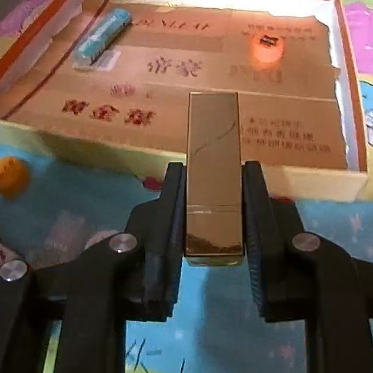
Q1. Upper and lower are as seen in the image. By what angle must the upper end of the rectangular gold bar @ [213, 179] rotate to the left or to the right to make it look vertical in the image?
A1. Turn it left by 1 degree.

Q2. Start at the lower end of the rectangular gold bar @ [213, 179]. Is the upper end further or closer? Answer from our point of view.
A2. Further.

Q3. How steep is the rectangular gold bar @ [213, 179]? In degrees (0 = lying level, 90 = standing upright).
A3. 9 degrees.

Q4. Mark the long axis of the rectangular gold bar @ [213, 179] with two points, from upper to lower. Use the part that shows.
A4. [215, 93] and [212, 265]

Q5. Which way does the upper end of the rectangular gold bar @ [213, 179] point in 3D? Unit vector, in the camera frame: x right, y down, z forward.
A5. [0.05, -0.92, 0.38]

